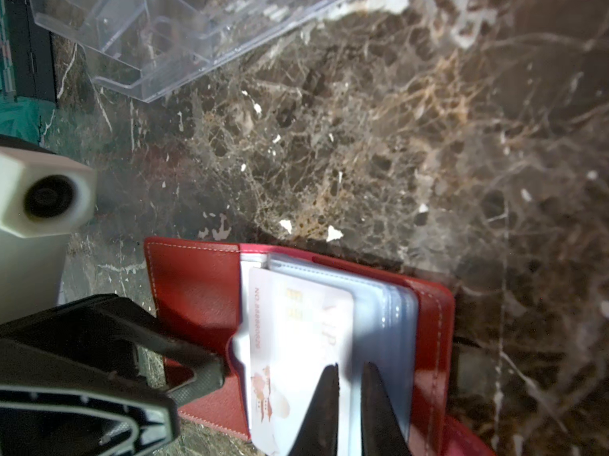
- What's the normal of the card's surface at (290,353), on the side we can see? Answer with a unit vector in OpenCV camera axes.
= (-0.66, 0.10, -0.75)
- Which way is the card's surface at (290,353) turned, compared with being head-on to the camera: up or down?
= down
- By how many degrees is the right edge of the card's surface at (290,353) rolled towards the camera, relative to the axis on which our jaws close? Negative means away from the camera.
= 32
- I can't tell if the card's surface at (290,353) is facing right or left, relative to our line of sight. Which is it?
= left
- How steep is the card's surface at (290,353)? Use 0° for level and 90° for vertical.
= 4 degrees
